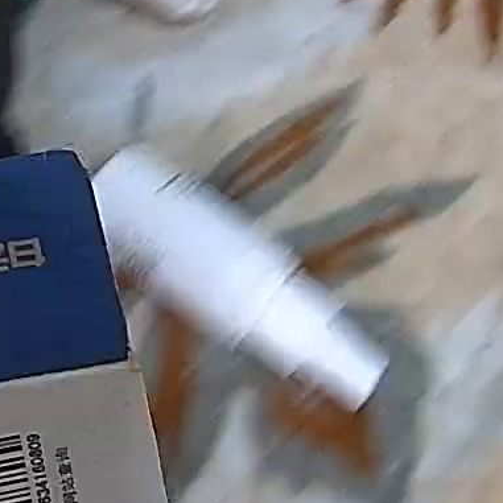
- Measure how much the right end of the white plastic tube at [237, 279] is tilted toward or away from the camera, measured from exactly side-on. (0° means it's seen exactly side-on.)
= 0 deg
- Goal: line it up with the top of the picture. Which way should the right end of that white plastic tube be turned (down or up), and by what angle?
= turn it up by 38 deg
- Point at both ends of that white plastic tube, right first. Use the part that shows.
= [375, 390] and [95, 172]
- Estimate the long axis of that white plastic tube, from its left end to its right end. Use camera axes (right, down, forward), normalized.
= [0.79, 0.61, 0.00]
